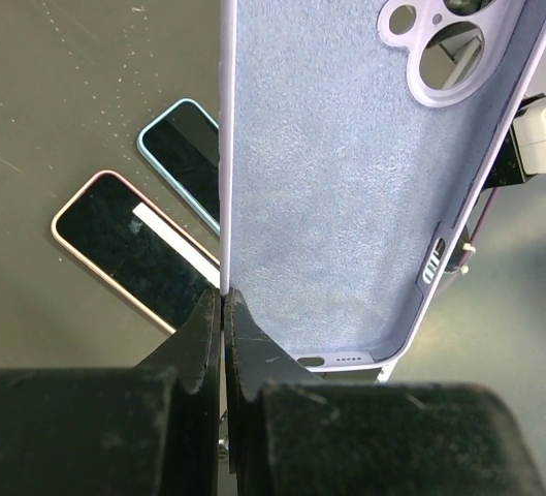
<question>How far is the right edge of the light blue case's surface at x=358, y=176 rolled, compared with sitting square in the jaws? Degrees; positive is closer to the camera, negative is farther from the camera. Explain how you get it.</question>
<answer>Normal (right, down, forward): x=0.15, y=0.61, z=-0.78
Line between the fingertips: x=0.99, y=0.00, z=0.11
Result: -3</answer>
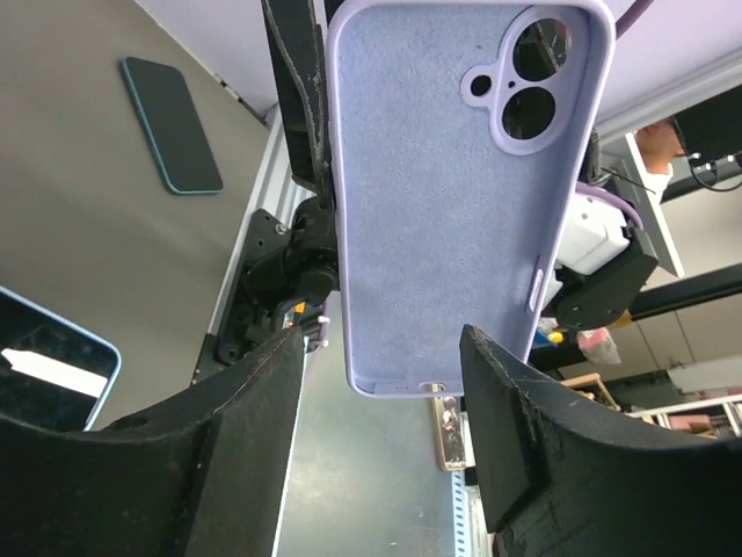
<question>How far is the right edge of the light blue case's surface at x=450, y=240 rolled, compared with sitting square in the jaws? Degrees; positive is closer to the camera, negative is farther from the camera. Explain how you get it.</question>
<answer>Normal (right, down, forward): x=-0.02, y=0.53, z=-0.85
Line between the fingertips: x=1.00, y=0.00, z=-0.03
Result: 0</answer>
